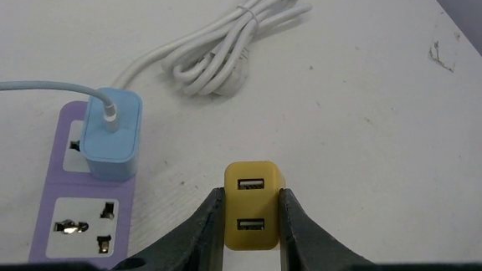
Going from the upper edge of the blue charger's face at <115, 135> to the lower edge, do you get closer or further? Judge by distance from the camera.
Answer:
closer
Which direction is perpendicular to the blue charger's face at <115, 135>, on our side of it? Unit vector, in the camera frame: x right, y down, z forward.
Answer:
[0.26, -0.34, -0.90]
